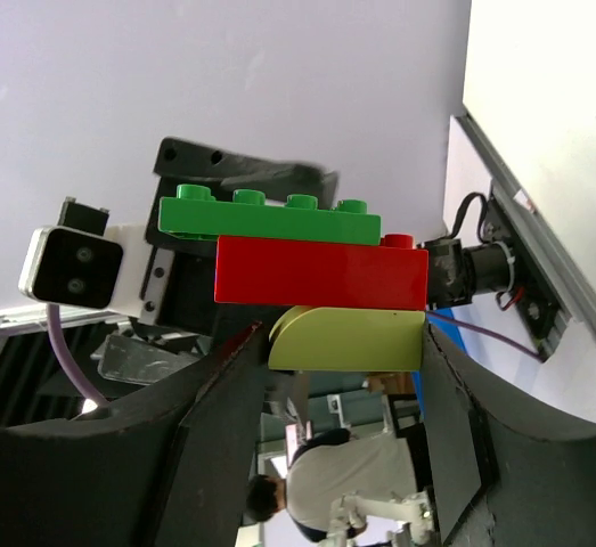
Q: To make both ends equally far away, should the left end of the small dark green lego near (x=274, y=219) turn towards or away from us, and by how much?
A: 0 degrees.
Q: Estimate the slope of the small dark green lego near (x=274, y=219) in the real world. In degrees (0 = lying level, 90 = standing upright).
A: 77 degrees.
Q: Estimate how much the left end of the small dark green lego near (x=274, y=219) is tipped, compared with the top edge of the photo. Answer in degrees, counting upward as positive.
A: 3
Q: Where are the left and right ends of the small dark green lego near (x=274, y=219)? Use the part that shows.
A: (x=159, y=212) and (x=381, y=225)
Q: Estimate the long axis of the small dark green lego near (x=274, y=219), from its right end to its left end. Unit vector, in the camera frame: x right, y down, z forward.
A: (-1.00, -0.03, -0.05)
